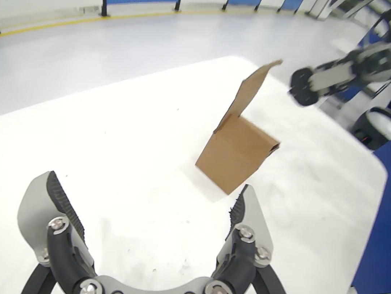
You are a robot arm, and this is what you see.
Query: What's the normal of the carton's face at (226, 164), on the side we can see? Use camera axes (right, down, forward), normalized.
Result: [-0.56, 0.35, -0.75]
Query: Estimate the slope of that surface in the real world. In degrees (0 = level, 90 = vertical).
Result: 84 degrees
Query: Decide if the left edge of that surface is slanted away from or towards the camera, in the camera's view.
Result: away from the camera
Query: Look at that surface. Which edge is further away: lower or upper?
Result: the lower edge
